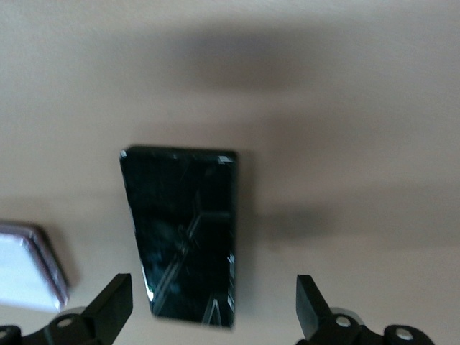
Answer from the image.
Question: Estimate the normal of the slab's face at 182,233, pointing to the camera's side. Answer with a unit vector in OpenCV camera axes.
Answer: x=-0.15, y=0.46, z=-0.87

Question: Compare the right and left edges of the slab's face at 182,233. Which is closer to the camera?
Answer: right

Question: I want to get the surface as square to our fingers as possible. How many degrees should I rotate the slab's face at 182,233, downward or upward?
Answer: turn it up by 23 degrees

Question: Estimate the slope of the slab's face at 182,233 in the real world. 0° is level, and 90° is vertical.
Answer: 1 degree

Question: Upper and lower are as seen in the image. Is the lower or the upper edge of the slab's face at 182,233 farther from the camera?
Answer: lower

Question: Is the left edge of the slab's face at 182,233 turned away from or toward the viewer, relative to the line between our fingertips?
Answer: away

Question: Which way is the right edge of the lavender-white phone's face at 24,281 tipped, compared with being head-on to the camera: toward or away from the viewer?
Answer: toward

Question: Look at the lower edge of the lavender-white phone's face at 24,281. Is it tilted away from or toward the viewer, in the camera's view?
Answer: away

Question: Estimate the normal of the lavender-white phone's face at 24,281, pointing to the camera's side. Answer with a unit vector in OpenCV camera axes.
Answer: x=-0.15, y=0.47, z=-0.87

